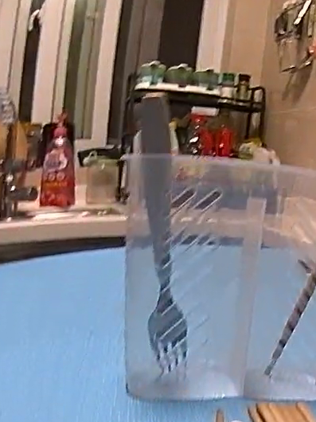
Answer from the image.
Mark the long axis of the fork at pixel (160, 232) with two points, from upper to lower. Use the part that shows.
(154, 95) and (170, 372)

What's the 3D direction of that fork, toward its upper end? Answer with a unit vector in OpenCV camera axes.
(-0.07, -0.99, -0.11)

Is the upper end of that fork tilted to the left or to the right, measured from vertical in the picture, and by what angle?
3° left

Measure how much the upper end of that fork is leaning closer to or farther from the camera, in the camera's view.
10° closer

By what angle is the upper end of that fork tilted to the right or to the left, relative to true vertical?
7° left

